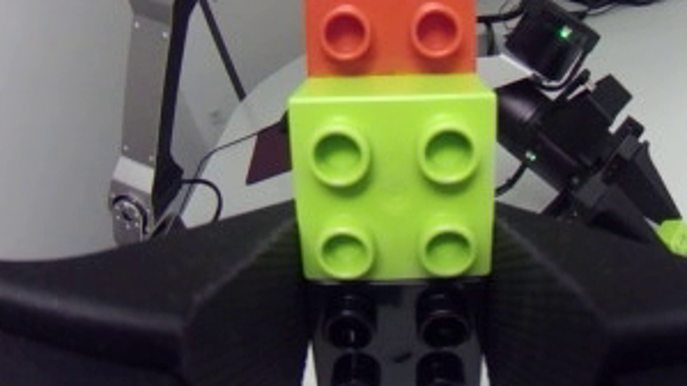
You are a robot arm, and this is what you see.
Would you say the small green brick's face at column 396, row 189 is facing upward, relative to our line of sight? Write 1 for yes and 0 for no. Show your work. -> Normal (right, down, forward): (-0.11, 0.22, -0.97)
Result: 0
